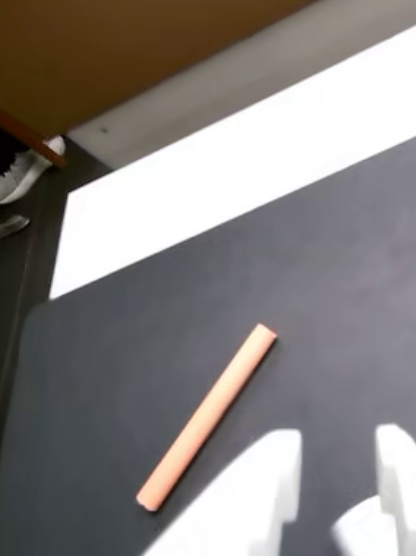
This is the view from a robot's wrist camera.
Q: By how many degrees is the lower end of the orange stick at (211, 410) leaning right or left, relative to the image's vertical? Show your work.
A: Ends: lower (143, 505); upper (269, 329)
Result: 36 degrees left.
